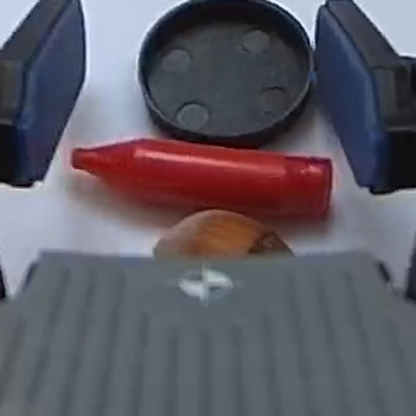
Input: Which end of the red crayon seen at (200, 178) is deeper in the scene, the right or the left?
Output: left
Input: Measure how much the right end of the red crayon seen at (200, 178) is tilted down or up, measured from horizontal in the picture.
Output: 8 deg down
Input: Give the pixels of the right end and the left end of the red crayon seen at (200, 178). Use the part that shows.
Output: (331, 193) and (71, 157)
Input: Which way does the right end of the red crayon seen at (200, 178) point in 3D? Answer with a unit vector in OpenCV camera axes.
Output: x=0.98, y=0.14, z=-0.14
